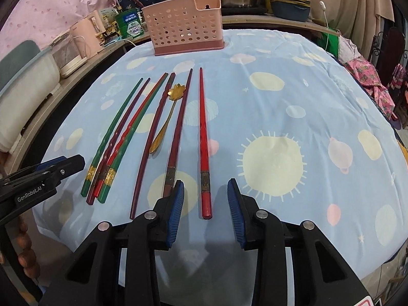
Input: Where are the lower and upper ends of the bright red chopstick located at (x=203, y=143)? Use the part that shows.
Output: (x=206, y=219) and (x=201, y=67)
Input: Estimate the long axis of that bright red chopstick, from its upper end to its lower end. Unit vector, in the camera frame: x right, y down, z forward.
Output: (0.03, 0.83, -0.56)
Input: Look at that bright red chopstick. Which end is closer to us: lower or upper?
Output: Lower.
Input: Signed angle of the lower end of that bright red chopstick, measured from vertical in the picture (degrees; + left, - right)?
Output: -2
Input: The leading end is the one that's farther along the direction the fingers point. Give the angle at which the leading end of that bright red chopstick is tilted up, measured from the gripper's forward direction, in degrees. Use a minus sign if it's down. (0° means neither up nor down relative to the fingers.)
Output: 38
